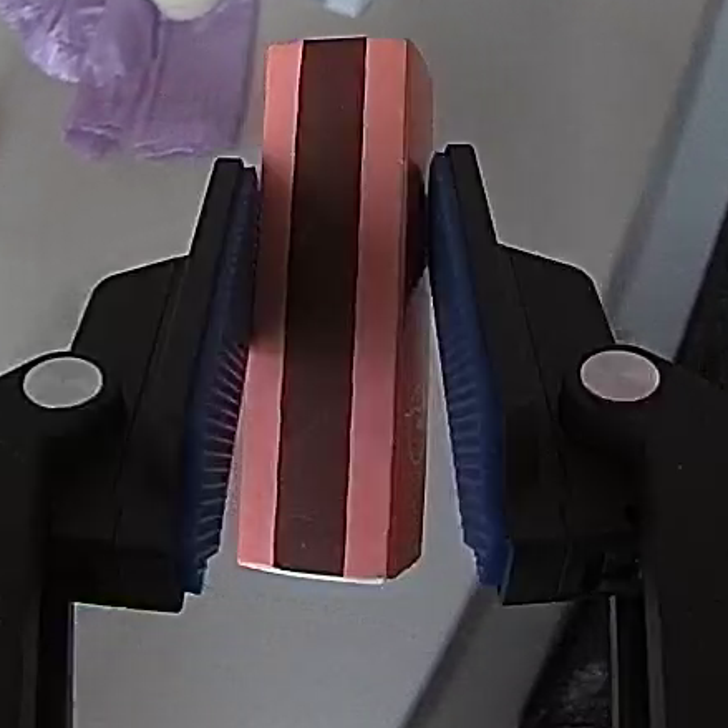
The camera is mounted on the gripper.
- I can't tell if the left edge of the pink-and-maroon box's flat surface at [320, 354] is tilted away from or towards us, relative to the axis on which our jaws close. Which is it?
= Away
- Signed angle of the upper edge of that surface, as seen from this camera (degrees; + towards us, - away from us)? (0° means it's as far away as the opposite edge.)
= -2
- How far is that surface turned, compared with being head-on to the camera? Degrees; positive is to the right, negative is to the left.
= -14
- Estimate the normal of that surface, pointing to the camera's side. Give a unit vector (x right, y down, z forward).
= [-0.20, -0.02, -0.98]
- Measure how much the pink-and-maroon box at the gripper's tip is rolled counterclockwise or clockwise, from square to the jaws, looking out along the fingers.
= 5° CW
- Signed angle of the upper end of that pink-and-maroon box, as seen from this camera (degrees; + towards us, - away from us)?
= -4
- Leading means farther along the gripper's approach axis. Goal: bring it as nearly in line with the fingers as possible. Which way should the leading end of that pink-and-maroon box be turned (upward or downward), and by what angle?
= Turn it 50° down
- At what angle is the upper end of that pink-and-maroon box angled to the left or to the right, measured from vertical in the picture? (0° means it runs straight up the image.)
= 4° right
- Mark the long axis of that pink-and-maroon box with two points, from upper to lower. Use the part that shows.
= [351, 36] and [314, 580]
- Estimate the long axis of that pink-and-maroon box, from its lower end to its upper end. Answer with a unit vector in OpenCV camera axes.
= [0.06, -1.00, 0.01]
